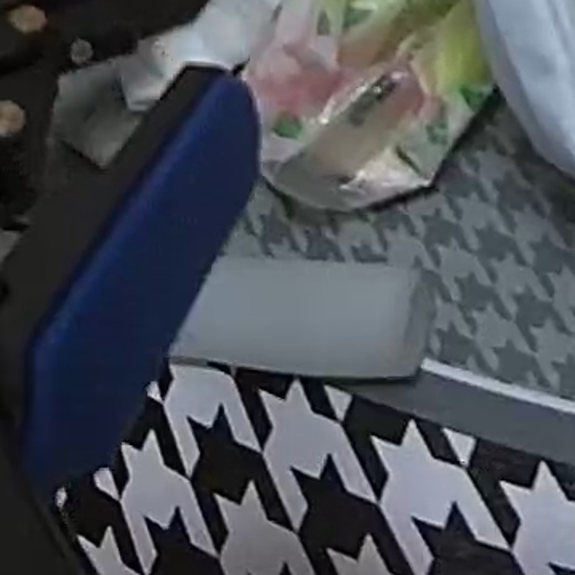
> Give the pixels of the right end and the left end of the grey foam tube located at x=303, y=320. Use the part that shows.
x=435, y=327 and x=172, y=307
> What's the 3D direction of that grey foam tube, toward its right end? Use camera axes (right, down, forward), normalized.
x=0.84, y=0.02, z=-0.54
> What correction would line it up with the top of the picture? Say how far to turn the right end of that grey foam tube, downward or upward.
Turn it 4° up.
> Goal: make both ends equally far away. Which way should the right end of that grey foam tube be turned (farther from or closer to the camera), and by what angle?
Turn it 33° farther from the camera.
